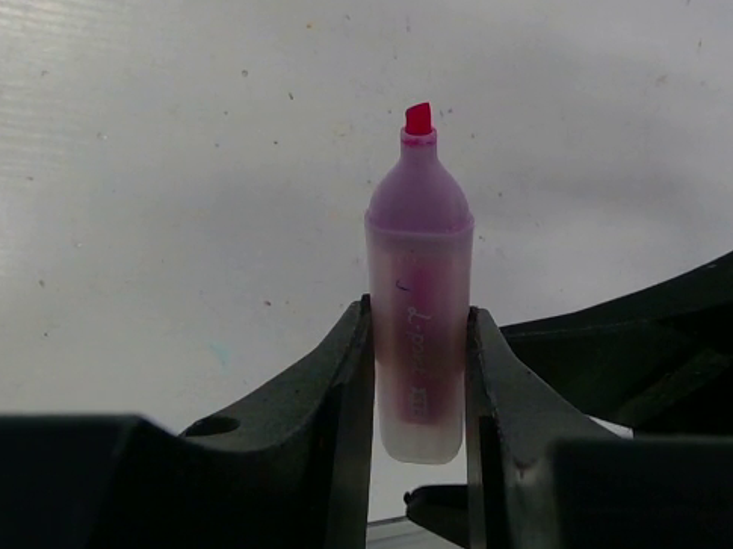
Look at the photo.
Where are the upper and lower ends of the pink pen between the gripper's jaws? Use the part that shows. 422,105 and 418,463
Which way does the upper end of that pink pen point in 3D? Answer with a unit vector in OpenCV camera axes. [-0.04, -0.84, -0.55]
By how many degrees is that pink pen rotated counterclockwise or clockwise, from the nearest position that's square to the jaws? 2 deg clockwise.
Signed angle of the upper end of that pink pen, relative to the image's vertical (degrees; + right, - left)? 1
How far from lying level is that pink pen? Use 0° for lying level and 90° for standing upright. 15 deg.
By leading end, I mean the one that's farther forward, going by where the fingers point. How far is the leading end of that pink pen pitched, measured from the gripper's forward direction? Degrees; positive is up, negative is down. 70
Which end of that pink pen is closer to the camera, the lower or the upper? Upper.
